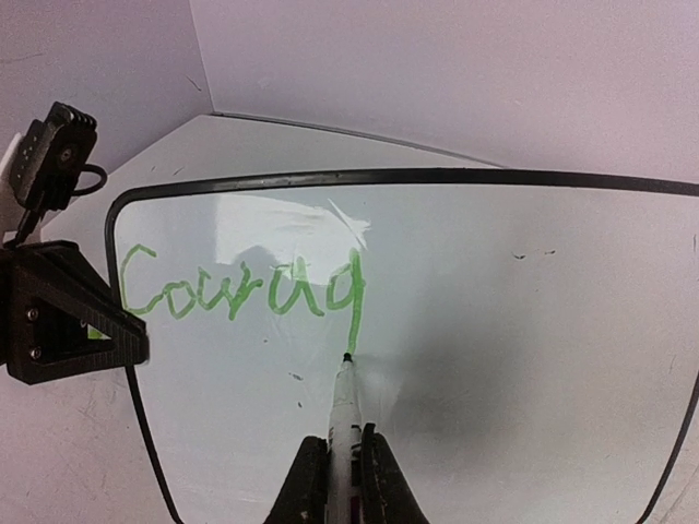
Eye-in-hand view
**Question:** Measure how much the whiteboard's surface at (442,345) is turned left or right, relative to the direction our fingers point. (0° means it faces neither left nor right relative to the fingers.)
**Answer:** 7° left

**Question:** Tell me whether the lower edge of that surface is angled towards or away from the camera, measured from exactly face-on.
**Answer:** away from the camera

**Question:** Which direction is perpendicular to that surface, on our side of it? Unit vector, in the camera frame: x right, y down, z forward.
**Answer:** [-0.09, 0.19, -0.98]

